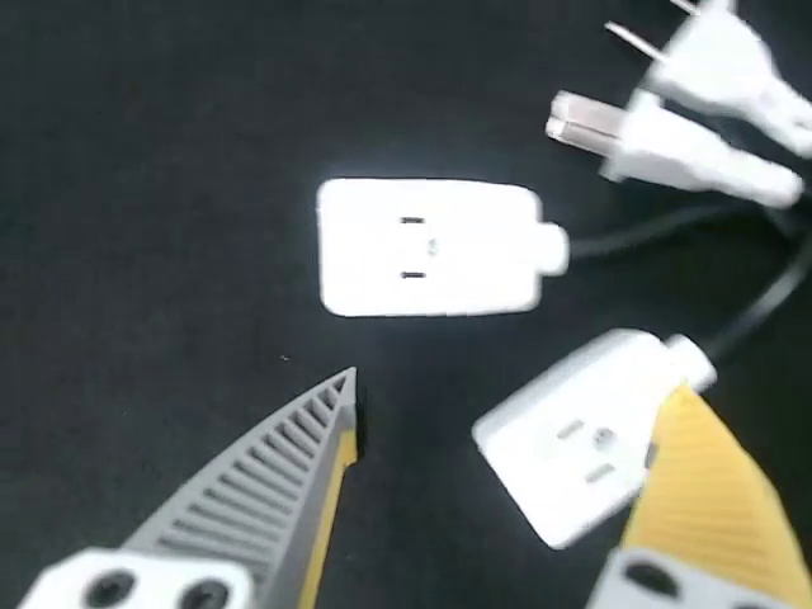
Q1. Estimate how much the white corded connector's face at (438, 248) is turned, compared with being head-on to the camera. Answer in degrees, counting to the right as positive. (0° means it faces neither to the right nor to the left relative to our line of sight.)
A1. 14

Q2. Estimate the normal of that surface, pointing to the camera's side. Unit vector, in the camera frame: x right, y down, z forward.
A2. (0.18, 0.11, -0.98)

